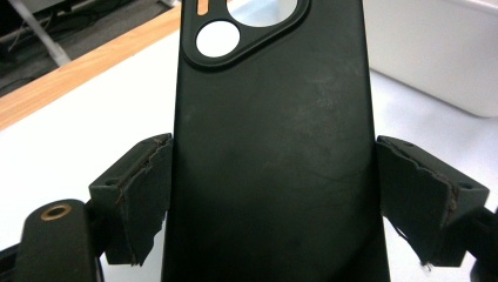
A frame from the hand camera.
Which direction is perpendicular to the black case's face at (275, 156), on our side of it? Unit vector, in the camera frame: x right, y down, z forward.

(-0.01, -0.18, -0.98)

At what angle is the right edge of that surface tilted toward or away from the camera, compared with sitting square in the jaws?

1° toward

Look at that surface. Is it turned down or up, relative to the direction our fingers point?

up

